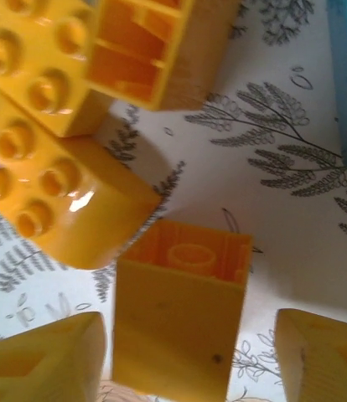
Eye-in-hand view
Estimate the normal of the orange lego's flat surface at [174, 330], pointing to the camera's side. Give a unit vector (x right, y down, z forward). [-0.28, 0.25, -0.93]
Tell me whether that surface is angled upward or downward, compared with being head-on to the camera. down
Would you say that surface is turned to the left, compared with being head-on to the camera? yes
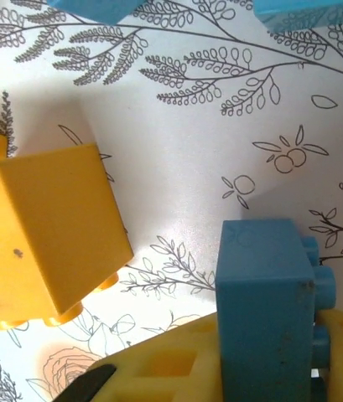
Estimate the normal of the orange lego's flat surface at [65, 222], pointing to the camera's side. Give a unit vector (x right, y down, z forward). [0.85, -0.15, -0.50]
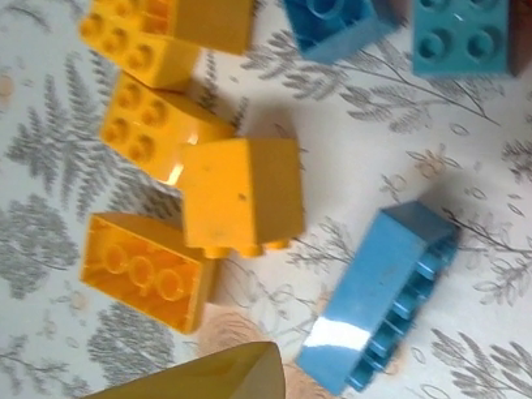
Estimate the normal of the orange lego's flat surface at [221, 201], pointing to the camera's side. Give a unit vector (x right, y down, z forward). [-0.60, 0.08, -0.79]
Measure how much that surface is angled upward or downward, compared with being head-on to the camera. 6 degrees down
